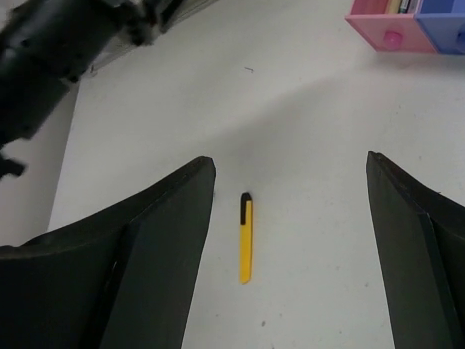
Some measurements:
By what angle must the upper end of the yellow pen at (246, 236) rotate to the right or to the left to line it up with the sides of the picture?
turn it left by 1 degree
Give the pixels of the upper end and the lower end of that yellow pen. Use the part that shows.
(247, 192) and (245, 283)
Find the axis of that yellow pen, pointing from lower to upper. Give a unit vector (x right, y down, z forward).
(0.03, -0.98, 0.18)
